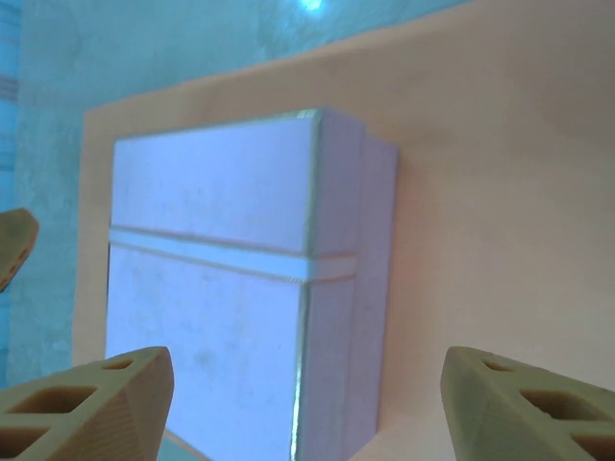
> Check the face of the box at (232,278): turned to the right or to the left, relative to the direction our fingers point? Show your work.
Normal (right, down, forward): [-0.60, 0.01, -0.80]
Fingers: [0.01, -0.46, 0.89]
Result: to the left
